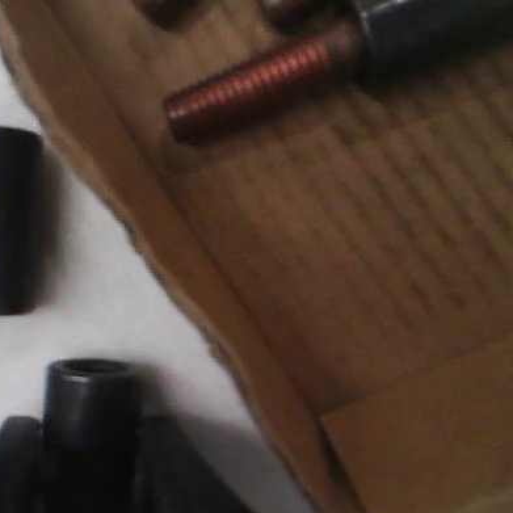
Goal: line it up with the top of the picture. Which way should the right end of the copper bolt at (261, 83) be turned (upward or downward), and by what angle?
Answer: Turn it 25 deg downward.
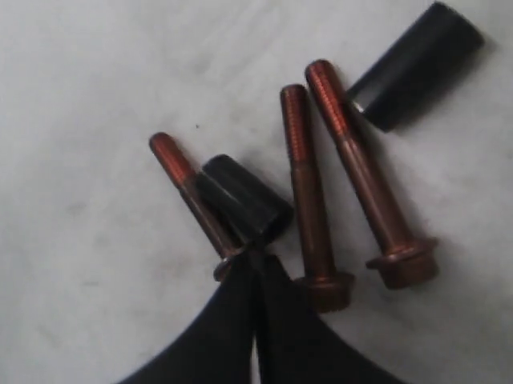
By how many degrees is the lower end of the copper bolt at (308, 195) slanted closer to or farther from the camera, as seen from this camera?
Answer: 8 deg closer to the camera.
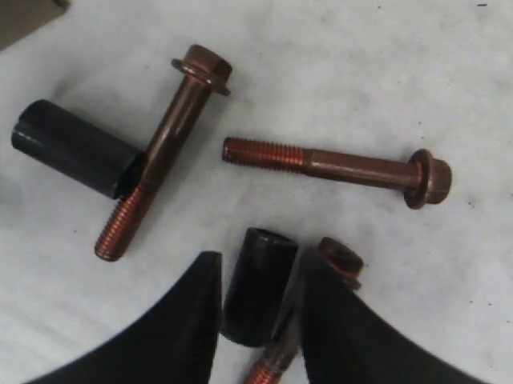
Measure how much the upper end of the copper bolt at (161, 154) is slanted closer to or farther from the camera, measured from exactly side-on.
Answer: 8 deg closer to the camera.
